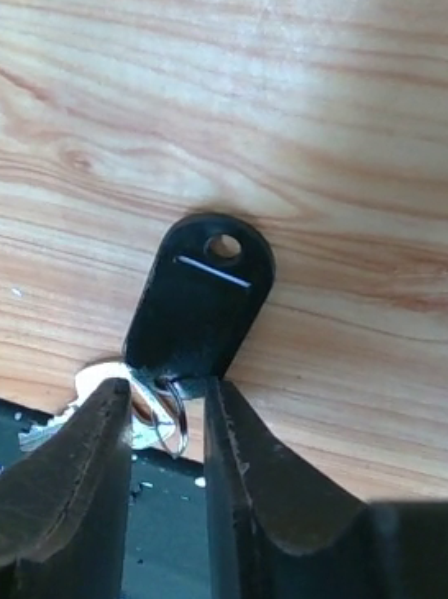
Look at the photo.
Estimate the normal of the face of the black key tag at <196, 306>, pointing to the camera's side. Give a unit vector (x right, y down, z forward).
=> (-0.33, 0.49, -0.81)
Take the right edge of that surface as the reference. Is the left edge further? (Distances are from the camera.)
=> yes
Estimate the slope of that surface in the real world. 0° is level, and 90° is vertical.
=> 4°
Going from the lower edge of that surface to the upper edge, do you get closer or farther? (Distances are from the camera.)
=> closer
